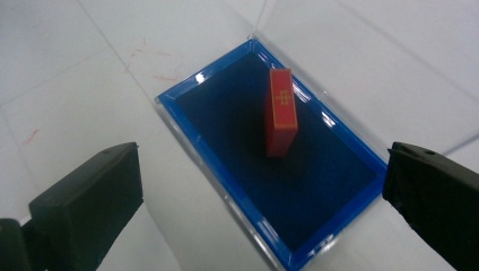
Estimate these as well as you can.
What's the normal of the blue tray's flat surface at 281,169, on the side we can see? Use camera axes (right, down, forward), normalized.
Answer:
x=-0.02, y=-0.38, z=-0.93
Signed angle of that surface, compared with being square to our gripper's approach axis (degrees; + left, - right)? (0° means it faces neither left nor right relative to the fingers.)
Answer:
2
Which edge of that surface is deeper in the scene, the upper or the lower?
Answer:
upper
